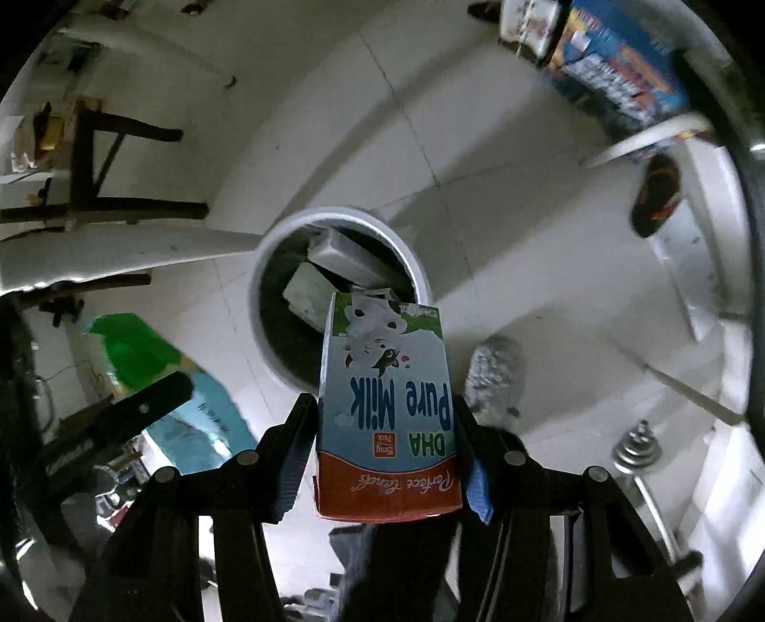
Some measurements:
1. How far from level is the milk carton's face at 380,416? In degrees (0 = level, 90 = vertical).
51 deg.
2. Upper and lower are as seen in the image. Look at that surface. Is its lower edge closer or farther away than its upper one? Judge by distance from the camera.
Closer.
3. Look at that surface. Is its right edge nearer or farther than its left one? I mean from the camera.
Farther.
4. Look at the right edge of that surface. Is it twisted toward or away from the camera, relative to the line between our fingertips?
Away.
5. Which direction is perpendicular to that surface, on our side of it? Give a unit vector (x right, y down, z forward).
[0.19, -0.55, -0.81]
